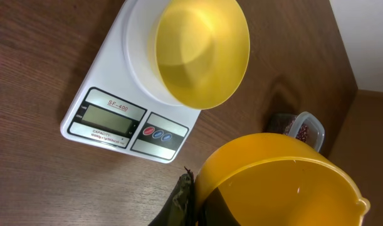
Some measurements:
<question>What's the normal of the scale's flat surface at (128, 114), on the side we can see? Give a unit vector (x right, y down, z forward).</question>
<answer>(0.52, 0.34, -0.78)</answer>
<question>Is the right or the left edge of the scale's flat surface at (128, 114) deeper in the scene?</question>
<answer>The right edge</answer>
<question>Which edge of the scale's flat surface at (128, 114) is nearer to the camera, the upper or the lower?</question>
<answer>The upper edge</answer>
